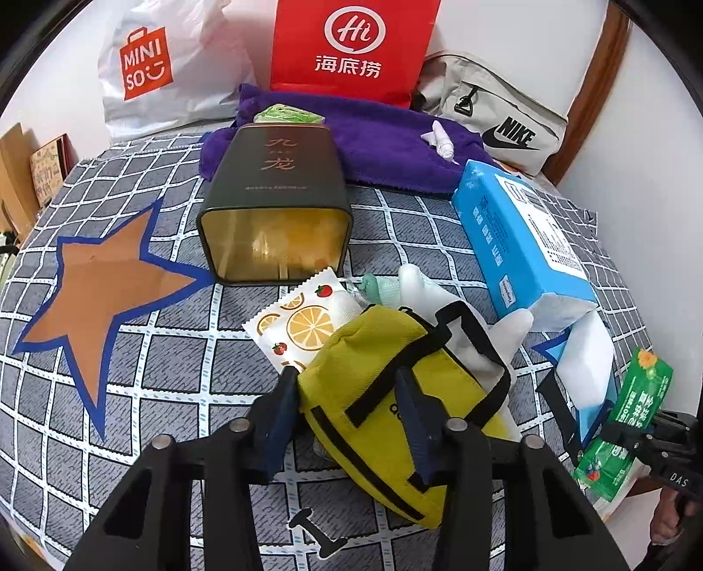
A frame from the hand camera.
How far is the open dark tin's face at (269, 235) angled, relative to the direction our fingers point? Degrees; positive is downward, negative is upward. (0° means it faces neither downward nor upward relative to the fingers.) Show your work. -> Normal (right, down, forward): [0.10, 0.82, -0.56]
Fingers: [-0.03, -0.19, 0.98]
Result: 44
